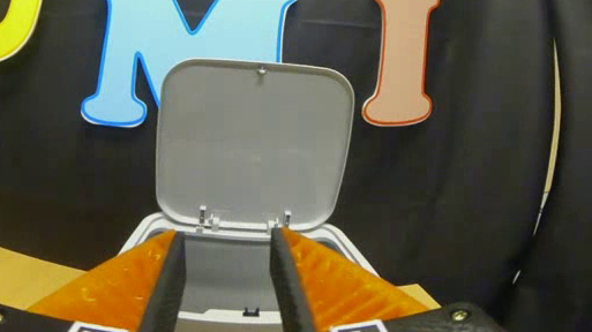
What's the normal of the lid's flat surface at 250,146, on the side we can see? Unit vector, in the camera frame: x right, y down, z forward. x=0.17, y=0.41, z=-0.90
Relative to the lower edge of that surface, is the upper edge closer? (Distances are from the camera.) Yes.
